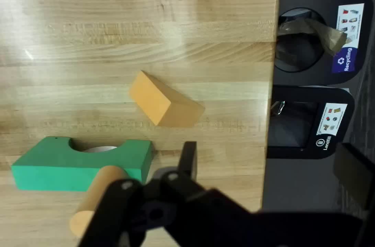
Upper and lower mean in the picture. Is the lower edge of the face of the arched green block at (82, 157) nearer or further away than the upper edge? Nearer.
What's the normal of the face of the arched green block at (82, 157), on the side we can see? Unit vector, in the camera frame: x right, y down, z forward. (0.02, -0.91, -0.41)
